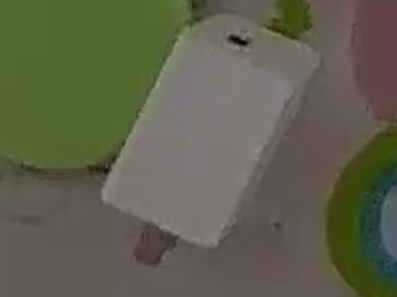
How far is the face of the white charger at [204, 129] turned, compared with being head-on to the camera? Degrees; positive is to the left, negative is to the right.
16
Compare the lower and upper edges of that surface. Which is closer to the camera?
The upper edge.
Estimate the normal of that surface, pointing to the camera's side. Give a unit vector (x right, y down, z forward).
[-0.28, 0.20, -0.94]
